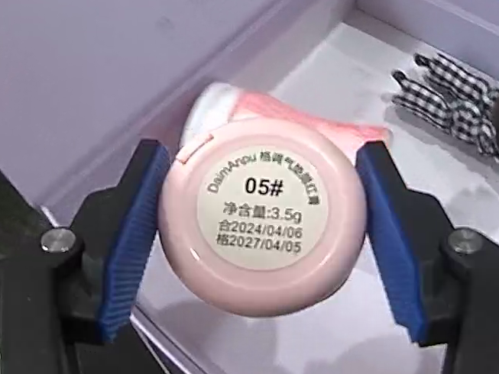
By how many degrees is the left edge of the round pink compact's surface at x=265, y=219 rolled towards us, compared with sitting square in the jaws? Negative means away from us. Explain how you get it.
Normal (right, down, forward): [0.00, -0.21, -0.98]
Line between the fingertips: [1.00, 0.01, -0.02]
Result: 1
